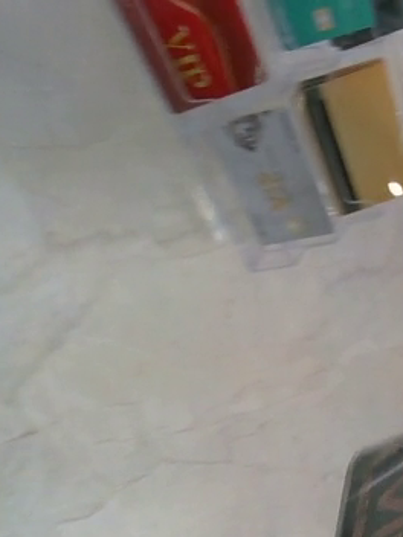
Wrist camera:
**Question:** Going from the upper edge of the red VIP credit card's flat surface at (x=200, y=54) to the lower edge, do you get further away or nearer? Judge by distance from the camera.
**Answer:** Further away

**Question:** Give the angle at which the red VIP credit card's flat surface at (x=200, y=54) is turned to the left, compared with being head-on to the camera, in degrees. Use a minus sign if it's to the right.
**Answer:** 7

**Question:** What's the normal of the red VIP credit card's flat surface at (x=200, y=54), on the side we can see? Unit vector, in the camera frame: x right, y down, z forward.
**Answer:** (-0.12, 0.51, -0.85)

